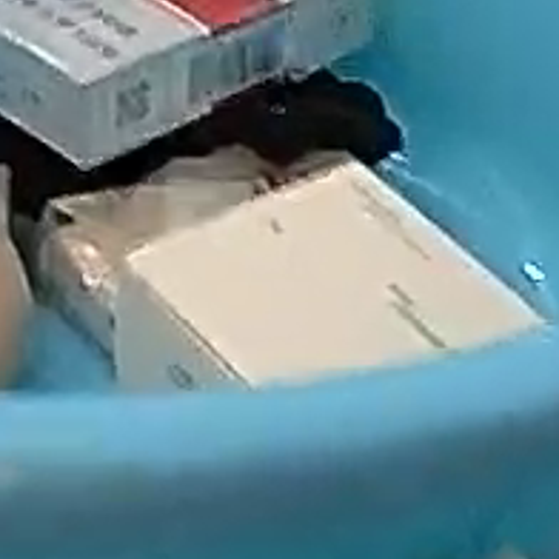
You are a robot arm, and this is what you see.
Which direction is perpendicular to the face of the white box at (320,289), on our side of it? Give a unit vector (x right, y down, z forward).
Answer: [0.02, -0.77, -0.63]
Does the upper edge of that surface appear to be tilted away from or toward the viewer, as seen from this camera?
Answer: Away from the viewer
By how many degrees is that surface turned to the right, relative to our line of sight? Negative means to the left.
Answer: 3
